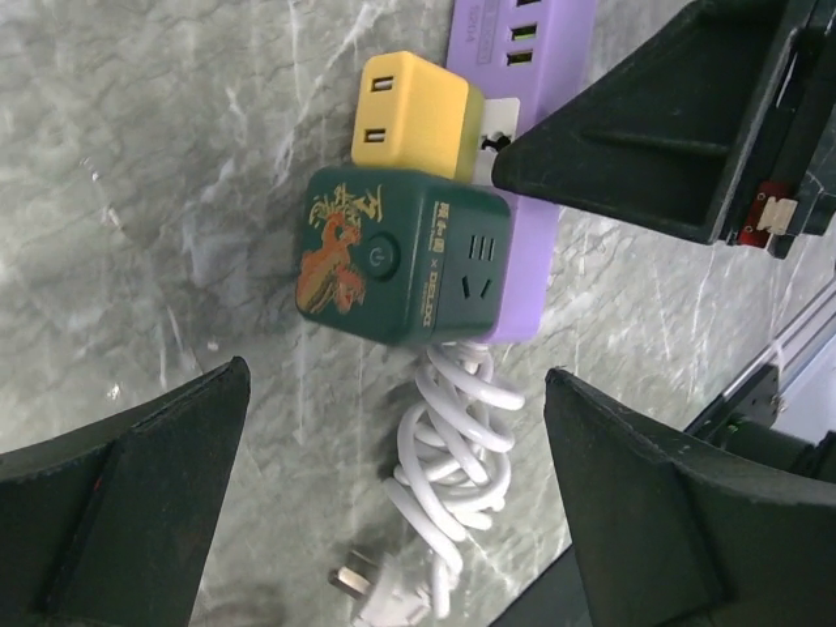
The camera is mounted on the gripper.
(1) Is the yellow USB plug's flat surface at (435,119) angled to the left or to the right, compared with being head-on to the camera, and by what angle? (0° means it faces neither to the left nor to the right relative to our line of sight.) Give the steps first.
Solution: Normal (right, down, forward): x=0.63, y=0.18, z=-0.75
Result: 41° to the right
